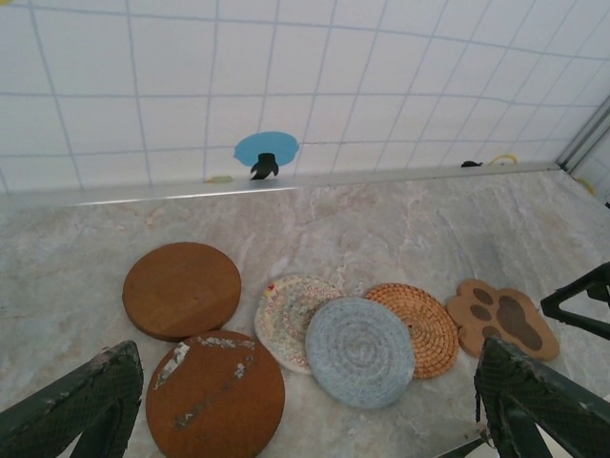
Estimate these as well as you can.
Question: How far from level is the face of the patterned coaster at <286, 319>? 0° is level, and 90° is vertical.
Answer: 6°

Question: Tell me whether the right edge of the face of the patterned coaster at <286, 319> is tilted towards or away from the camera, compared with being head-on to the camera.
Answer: Away

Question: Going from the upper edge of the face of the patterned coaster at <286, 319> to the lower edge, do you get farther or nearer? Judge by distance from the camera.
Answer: Nearer

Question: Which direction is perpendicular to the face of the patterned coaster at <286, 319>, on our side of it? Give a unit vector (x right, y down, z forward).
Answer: x=0.29, y=-0.63, z=-0.72

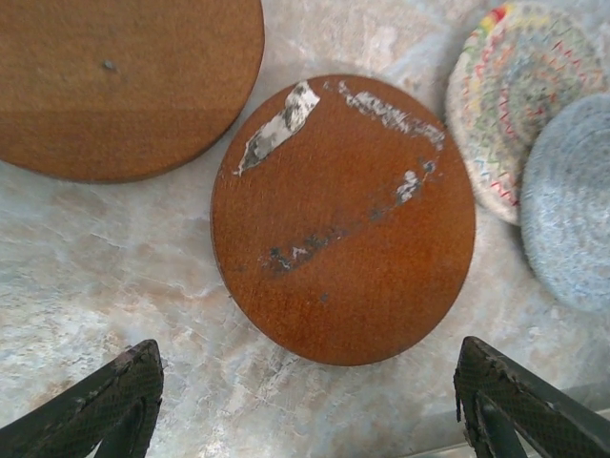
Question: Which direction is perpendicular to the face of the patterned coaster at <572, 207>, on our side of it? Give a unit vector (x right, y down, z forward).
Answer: x=0.33, y=0.03, z=-0.94

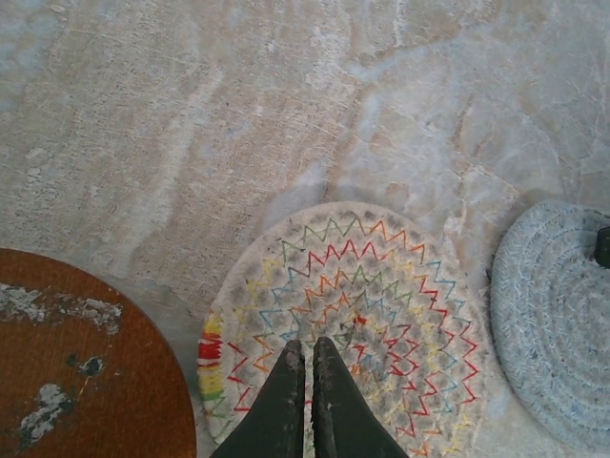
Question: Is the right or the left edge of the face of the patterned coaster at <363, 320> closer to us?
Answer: Left

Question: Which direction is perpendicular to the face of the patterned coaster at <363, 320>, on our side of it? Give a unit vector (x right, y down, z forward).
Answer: x=0.35, y=-0.17, z=-0.92

